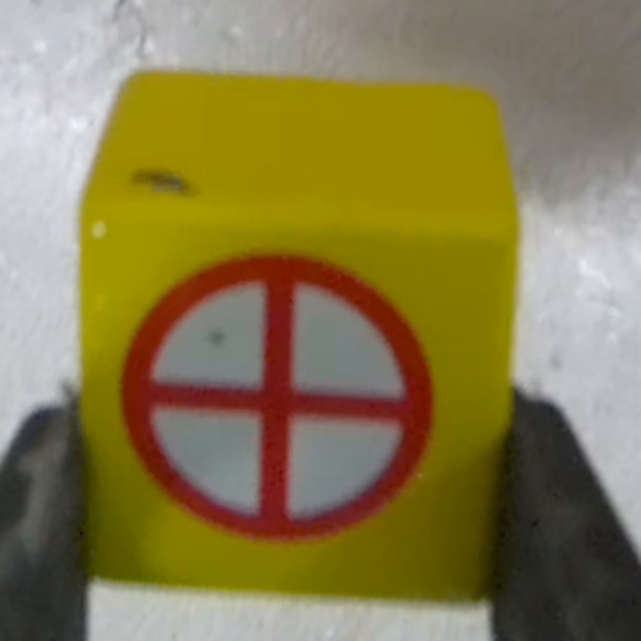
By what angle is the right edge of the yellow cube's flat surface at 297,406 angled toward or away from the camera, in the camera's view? toward the camera by 2 degrees
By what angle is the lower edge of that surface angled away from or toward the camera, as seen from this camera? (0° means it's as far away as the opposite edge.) away from the camera by 35 degrees
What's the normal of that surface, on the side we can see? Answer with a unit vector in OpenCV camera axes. [-0.01, 0.52, -0.85]
